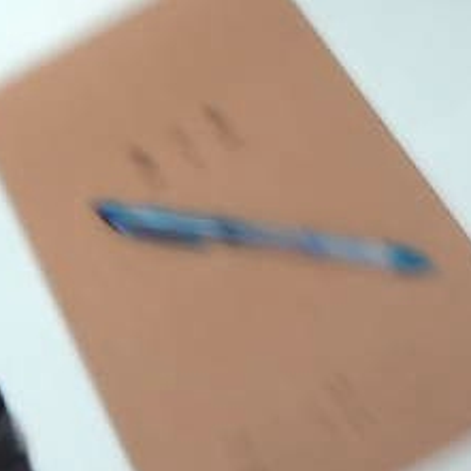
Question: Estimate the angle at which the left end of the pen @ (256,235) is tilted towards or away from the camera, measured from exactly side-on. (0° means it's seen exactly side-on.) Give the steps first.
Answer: Ends: left (93,213); right (434,260)
Axis, right to left (right, down, forward): [-0.98, -0.12, 0.14]
Result: away from the camera by 7 deg

